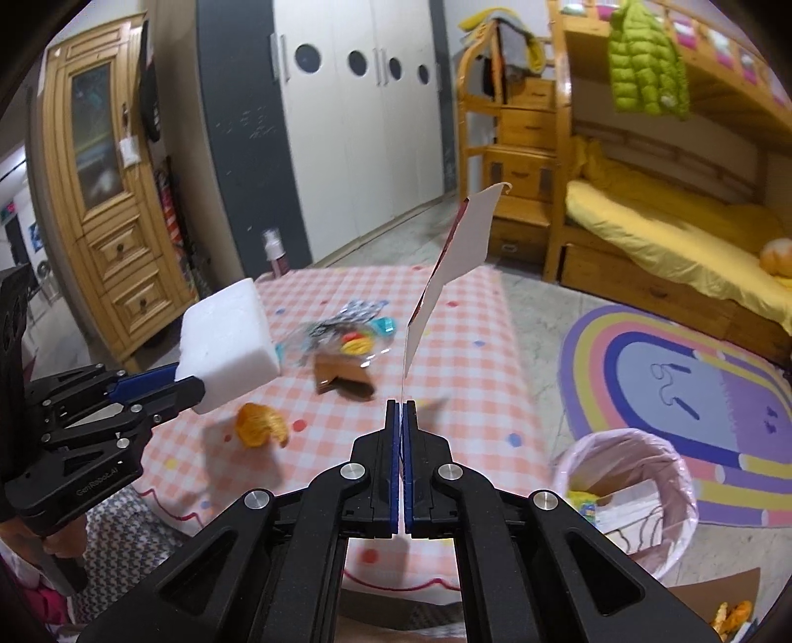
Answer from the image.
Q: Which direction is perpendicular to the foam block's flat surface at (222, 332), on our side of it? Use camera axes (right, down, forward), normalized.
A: (-0.14, -0.75, -0.64)
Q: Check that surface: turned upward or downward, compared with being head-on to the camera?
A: up
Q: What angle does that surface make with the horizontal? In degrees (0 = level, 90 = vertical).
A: 6 degrees
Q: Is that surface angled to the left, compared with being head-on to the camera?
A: yes
